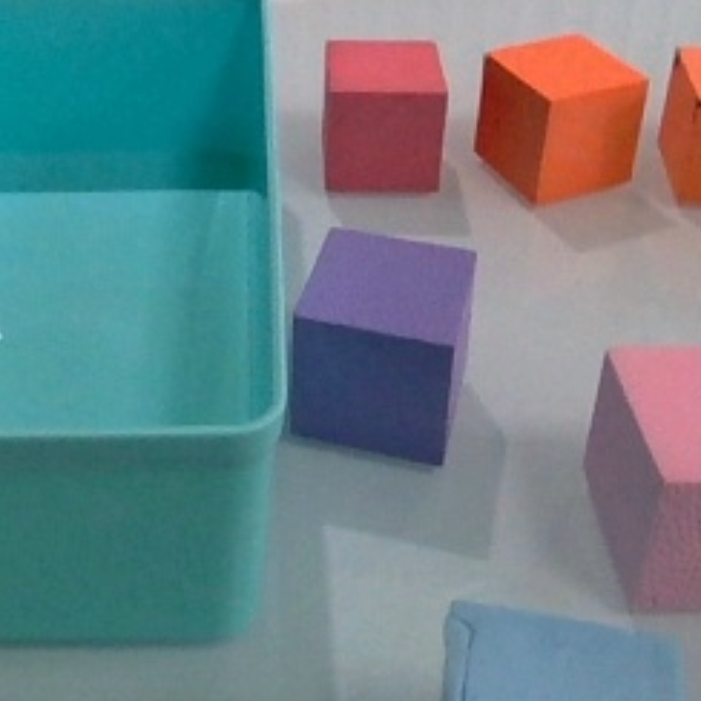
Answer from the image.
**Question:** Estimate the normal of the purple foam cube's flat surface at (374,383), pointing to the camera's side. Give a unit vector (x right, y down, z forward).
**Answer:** [-0.21, 0.66, -0.72]

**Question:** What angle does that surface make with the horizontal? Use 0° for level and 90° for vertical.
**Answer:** 88°

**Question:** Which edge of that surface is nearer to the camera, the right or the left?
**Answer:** Right

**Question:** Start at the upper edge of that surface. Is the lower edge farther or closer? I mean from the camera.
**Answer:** Farther

